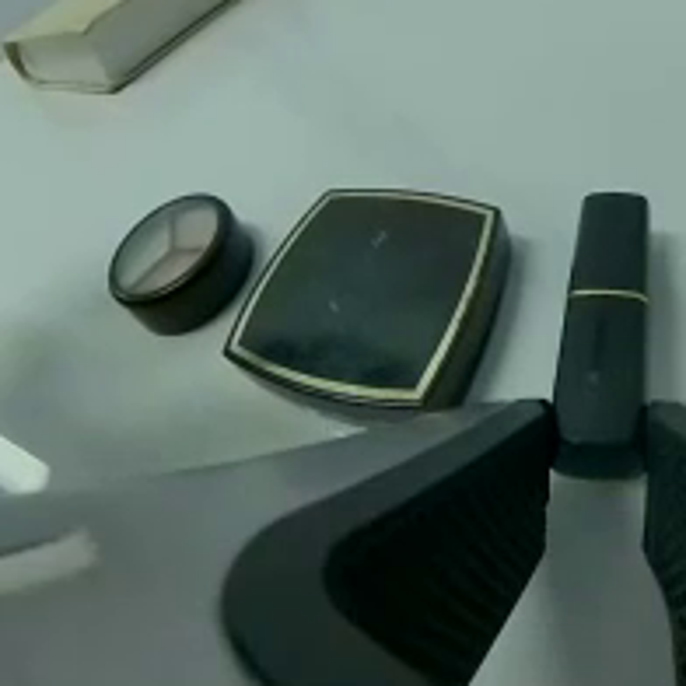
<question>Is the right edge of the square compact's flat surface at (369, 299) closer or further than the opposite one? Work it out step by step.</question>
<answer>Normal (right, down, forward): [-0.41, -0.48, -0.77]
Result: closer</answer>
